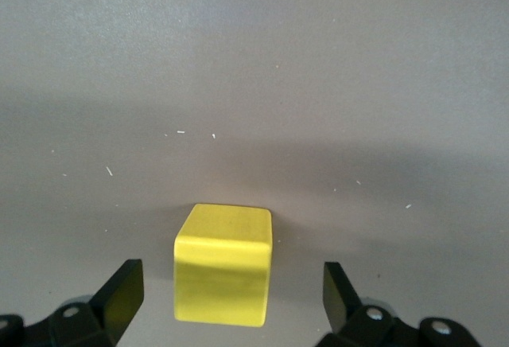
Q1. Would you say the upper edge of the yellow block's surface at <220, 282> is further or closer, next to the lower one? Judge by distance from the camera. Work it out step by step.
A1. Normal (right, down, forward): (-0.04, 0.25, -0.97)
Result: Closer.

